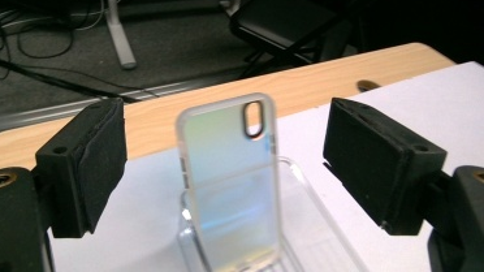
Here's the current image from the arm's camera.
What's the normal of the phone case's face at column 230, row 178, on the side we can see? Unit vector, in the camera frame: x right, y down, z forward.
[0.49, 0.32, -0.81]
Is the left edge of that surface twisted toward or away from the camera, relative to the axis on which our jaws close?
toward
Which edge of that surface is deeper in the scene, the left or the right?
right
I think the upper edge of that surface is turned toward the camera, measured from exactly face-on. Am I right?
yes
